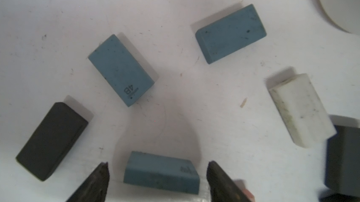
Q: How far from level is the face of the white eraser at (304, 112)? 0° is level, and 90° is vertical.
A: 3°
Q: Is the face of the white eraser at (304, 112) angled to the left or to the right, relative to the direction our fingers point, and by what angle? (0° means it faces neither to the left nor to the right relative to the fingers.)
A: left by 3°
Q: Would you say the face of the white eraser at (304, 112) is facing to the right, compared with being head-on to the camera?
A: yes
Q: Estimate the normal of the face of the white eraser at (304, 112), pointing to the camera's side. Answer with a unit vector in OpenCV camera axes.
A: (0.12, 0.06, -0.99)
